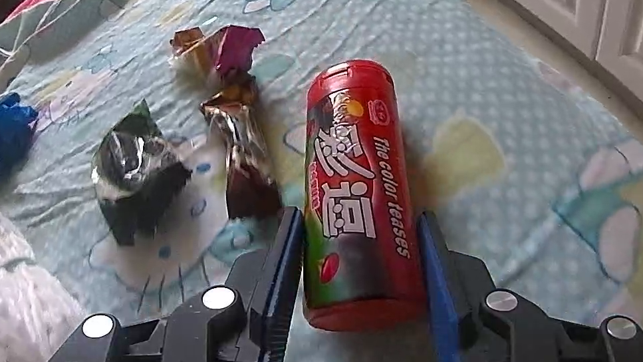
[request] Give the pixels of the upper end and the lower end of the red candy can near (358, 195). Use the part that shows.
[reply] (349, 60) and (368, 329)
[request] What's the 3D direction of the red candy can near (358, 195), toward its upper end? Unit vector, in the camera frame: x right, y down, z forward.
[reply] x=-0.01, y=-0.85, z=0.53
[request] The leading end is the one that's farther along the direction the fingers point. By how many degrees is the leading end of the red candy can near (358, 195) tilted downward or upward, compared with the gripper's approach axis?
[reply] up by 35 deg
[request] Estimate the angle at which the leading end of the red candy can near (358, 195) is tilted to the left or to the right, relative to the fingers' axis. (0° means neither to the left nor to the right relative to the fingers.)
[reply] left by 4 deg
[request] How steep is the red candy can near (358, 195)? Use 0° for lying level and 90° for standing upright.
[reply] 1 deg
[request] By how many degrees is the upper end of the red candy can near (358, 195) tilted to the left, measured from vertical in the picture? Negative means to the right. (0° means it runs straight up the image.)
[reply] 4
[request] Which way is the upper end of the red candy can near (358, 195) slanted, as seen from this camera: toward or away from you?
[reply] away
